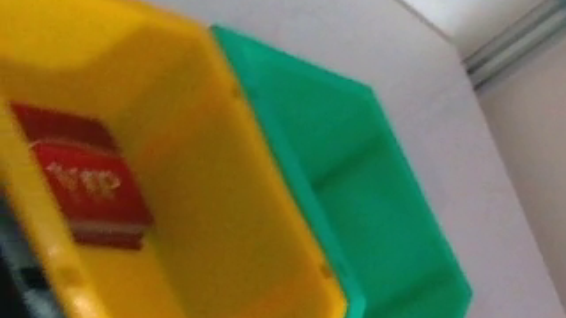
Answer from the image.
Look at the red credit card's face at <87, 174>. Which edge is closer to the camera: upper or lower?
lower
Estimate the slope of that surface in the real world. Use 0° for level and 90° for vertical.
7°
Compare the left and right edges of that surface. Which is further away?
right
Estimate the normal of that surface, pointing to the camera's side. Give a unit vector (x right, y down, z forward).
[0.73, -0.44, -0.53]
